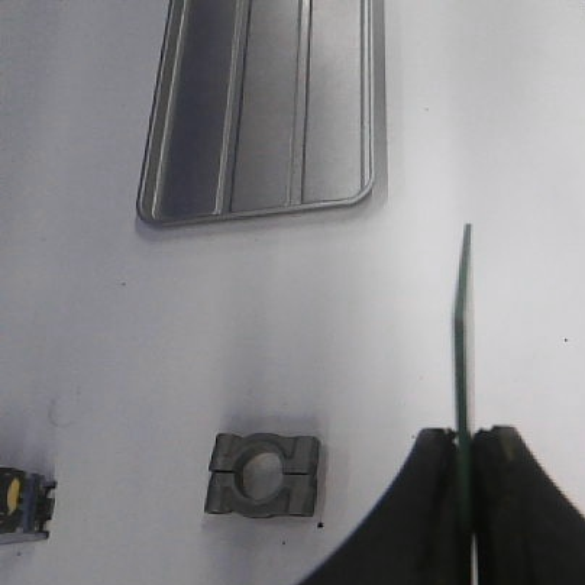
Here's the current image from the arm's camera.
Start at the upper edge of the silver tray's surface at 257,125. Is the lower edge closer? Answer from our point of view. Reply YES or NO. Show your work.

Normal (right, down, forward): x=-0.33, y=-0.45, z=-0.83
Result: YES

